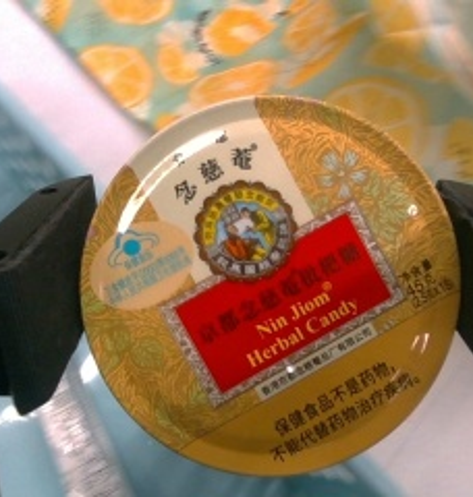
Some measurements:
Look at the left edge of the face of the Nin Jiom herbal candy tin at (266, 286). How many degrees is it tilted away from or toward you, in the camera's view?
8 degrees toward me
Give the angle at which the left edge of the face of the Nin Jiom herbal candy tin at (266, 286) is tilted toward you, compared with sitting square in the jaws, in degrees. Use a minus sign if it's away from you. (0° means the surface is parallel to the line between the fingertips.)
3
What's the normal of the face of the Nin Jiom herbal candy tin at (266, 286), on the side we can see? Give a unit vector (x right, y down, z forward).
(0.07, -0.01, -1.00)
